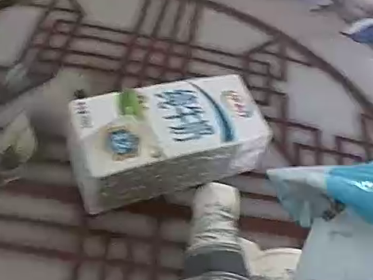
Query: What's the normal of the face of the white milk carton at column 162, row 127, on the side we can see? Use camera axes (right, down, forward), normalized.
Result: x=0.20, y=-0.60, z=-0.77
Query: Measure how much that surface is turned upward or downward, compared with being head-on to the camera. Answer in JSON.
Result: {"direction": "up", "degrees": 39}
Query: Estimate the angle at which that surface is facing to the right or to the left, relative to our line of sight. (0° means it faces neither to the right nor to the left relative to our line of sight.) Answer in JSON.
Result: {"direction": "right", "degrees": 12}
